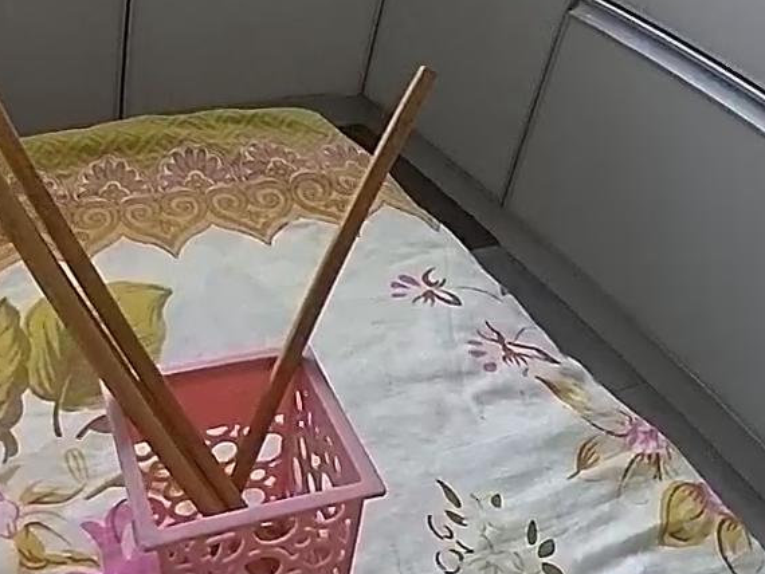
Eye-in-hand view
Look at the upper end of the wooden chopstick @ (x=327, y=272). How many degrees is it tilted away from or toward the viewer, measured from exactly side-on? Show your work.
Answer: Ends: upper (x=431, y=68); lower (x=237, y=482)
Axis, lower to upper (right, down, forward): (0.42, -0.91, 0.04)
Result: 2° away from the viewer.
